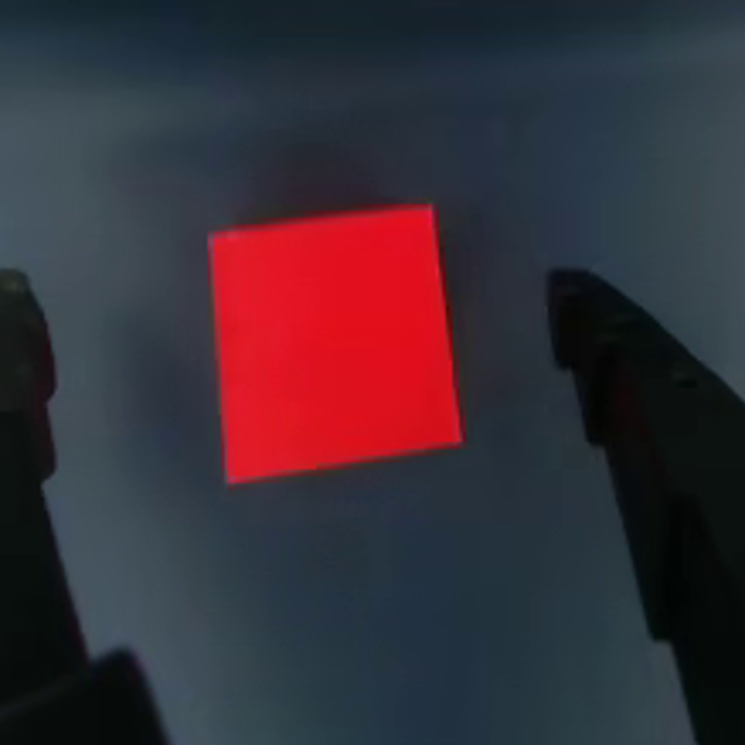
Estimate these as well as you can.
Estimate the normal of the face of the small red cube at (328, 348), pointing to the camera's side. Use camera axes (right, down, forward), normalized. x=0.06, y=0.14, z=-0.99
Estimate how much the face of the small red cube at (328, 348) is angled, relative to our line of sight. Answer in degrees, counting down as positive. 7
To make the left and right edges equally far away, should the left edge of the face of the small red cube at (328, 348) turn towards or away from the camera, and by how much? 0°
